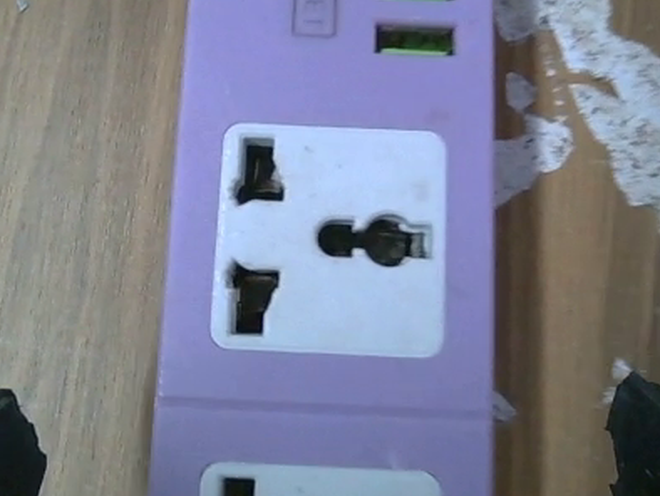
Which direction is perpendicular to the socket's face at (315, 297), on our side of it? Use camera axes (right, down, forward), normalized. [0.02, -0.09, -1.00]
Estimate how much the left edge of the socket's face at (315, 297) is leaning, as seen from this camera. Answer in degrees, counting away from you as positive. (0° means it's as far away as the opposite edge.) 0
